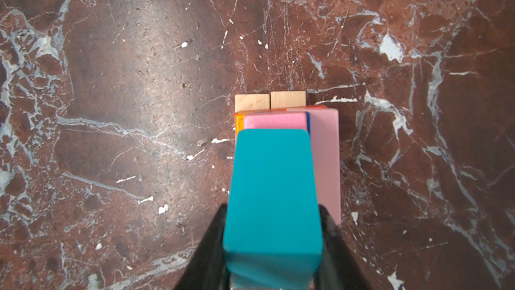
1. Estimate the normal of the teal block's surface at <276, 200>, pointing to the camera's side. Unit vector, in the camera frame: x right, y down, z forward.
x=-0.02, y=-0.60, z=-0.80
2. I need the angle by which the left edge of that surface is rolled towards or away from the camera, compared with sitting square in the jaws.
0°
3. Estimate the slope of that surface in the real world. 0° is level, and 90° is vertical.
48°
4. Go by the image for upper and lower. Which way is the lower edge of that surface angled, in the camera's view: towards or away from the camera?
towards the camera
